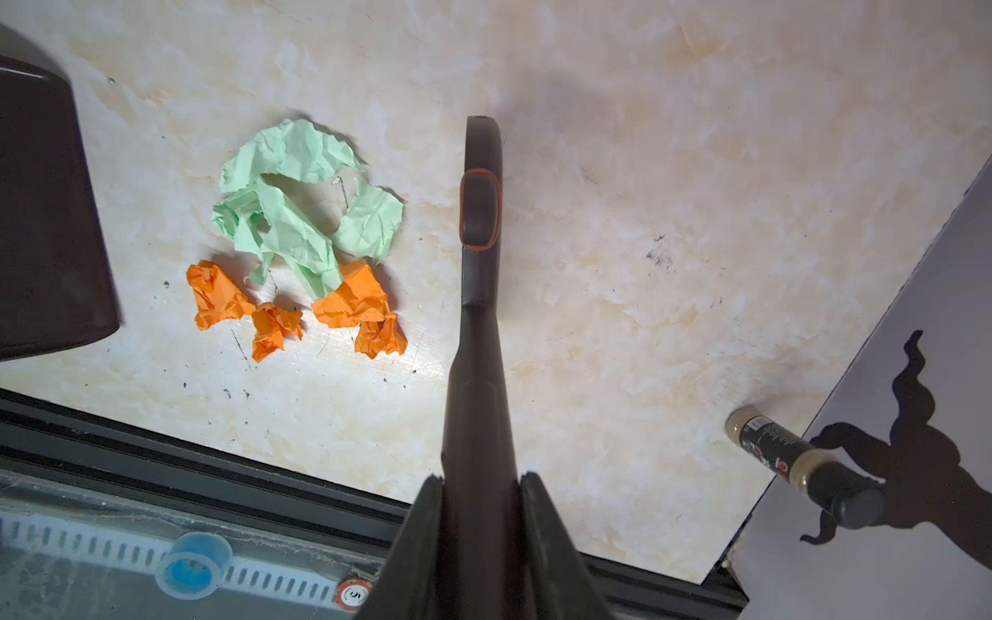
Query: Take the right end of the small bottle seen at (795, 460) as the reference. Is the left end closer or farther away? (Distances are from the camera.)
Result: farther away
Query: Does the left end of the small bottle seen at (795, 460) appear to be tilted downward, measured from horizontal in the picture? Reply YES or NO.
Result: NO
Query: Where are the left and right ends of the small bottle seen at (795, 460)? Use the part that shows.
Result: (731, 413) and (879, 520)
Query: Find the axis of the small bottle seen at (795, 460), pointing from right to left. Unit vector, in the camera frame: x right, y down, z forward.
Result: (-0.20, -0.31, 0.93)
